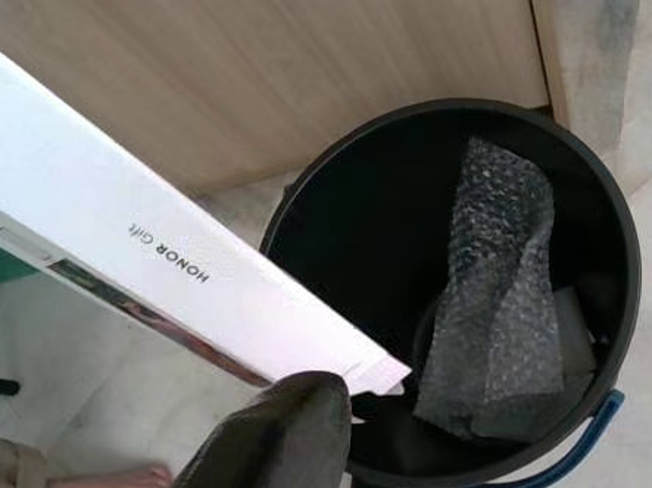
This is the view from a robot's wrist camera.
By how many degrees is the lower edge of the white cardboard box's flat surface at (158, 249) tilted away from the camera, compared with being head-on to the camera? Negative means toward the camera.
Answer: 31
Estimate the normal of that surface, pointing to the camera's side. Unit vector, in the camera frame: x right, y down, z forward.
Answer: x=0.03, y=0.49, z=-0.87
